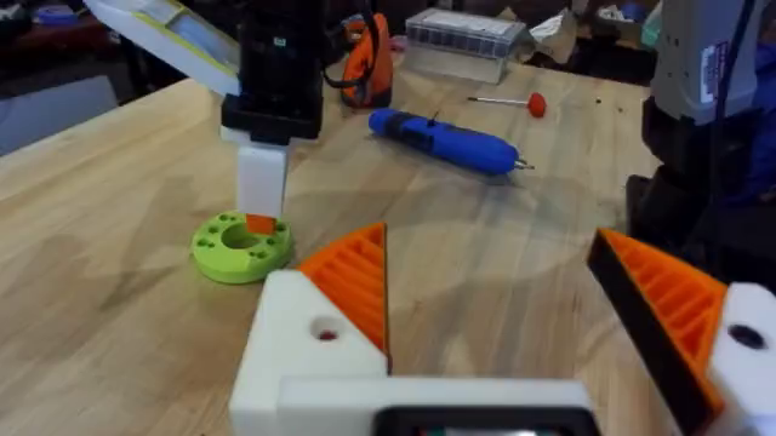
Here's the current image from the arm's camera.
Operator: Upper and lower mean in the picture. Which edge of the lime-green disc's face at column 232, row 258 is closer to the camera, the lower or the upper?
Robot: the lower edge
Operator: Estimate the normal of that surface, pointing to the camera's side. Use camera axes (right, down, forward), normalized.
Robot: [0.05, -0.78, -0.63]
